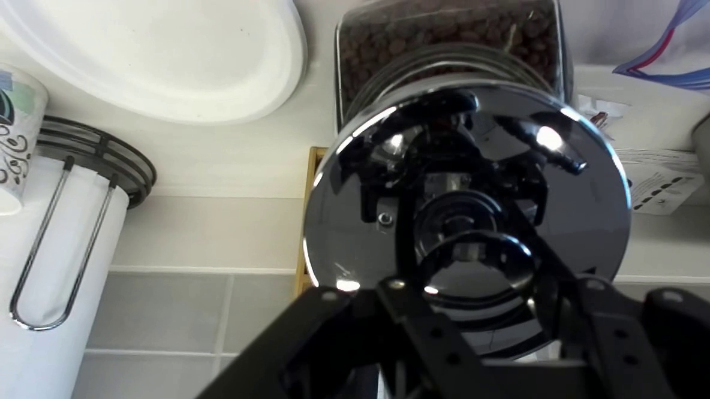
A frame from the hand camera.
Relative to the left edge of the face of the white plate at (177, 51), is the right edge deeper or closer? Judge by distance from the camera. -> closer
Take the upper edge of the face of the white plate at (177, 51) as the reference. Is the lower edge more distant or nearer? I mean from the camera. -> more distant
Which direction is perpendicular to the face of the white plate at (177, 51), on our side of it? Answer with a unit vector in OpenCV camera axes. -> x=-0.07, y=0.86, z=-0.50
